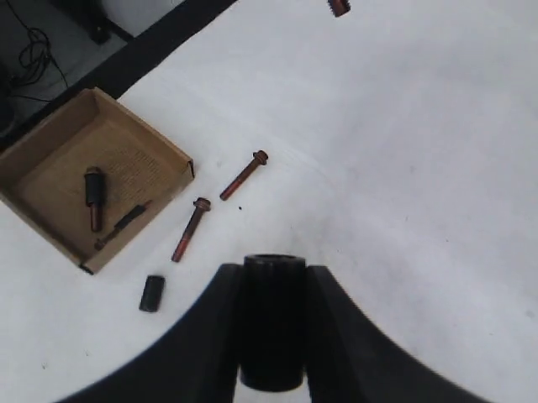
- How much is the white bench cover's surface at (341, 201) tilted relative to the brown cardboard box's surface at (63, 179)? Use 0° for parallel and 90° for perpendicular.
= 1°
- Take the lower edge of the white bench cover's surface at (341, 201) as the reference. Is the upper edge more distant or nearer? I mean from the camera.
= more distant
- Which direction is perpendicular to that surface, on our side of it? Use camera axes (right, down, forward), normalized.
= x=0.03, y=-0.39, z=-0.92
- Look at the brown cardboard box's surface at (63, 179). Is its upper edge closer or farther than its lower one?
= farther
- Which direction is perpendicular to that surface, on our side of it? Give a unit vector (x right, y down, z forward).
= x=0.04, y=-0.39, z=-0.92
